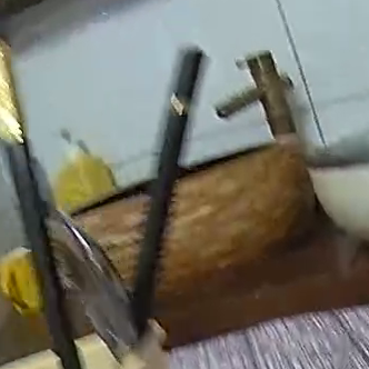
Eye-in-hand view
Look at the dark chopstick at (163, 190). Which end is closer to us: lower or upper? The lower end
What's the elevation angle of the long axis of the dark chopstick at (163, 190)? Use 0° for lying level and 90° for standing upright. 55°
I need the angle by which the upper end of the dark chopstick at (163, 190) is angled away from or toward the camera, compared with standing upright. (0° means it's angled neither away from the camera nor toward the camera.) 20° away from the camera
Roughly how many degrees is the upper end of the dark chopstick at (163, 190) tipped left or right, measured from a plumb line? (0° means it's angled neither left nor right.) 31° right
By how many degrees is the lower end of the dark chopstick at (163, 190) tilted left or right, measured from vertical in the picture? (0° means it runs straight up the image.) 11° left
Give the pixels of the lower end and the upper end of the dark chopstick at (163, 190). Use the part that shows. (136, 335) and (193, 47)
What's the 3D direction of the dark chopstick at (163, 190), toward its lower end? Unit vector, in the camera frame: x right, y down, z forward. x=-0.17, y=0.96, z=-0.24
